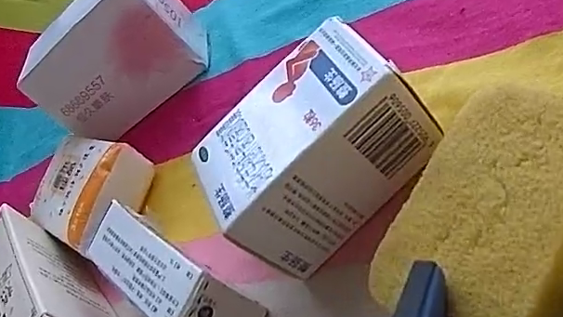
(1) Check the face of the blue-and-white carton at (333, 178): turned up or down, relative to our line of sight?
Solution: Down.
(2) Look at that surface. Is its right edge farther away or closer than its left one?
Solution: Farther away.
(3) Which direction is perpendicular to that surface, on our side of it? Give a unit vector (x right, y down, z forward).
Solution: x=0.34, y=0.54, z=-0.77
